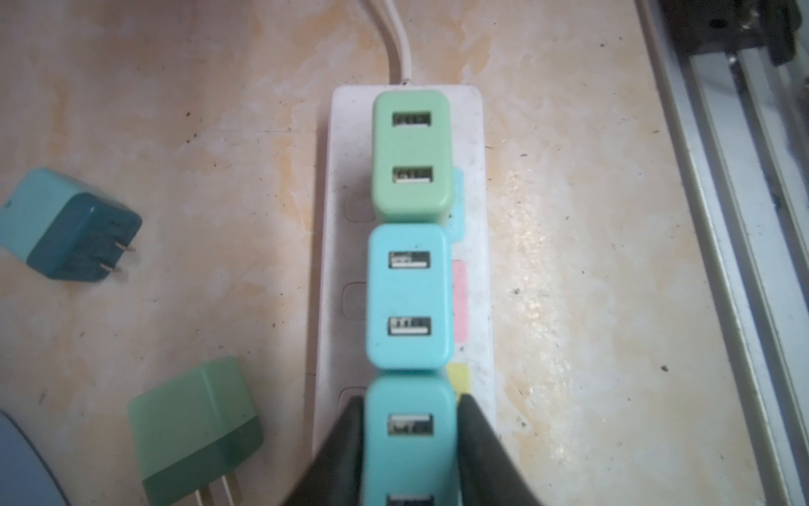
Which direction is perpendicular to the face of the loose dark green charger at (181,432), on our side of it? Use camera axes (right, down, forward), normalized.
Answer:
(-0.05, -0.19, -0.98)
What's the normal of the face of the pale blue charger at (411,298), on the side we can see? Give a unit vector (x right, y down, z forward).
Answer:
(-0.02, -0.19, -0.98)
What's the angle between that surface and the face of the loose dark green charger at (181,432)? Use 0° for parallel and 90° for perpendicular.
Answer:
2 degrees
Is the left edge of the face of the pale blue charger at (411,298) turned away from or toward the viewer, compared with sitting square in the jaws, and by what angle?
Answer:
0 degrees
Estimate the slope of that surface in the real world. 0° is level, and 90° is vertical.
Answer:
2 degrees
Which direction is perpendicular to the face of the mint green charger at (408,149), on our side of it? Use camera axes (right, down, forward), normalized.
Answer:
(-0.03, -0.20, -0.98)
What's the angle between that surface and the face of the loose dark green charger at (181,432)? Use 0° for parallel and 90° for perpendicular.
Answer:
1 degree
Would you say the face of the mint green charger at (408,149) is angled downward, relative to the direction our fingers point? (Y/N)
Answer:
N
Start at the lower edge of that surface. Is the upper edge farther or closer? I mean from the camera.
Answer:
farther
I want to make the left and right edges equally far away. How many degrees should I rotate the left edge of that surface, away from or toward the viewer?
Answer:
turn it toward the viewer by 1 degree
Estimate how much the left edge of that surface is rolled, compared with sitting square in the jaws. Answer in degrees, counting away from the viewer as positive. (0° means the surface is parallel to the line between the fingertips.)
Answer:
1
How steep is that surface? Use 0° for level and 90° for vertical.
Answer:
2 degrees
